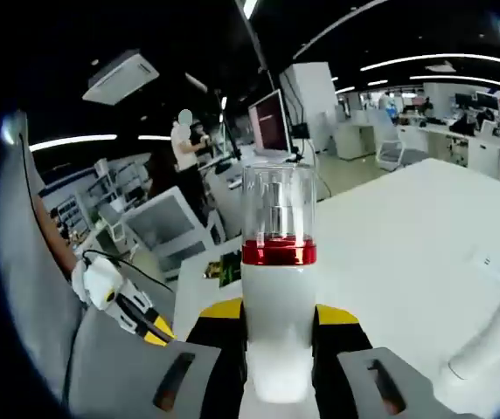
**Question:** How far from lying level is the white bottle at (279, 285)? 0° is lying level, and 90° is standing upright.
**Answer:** 58 deg

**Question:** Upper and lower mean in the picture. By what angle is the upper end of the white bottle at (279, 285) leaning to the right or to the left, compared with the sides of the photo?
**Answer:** to the left by 2 deg

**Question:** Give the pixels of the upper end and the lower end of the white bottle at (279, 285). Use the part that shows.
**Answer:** (275, 164) and (283, 403)

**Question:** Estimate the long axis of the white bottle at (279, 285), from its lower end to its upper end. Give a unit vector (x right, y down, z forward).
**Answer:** (-0.02, -1.00, 0.06)

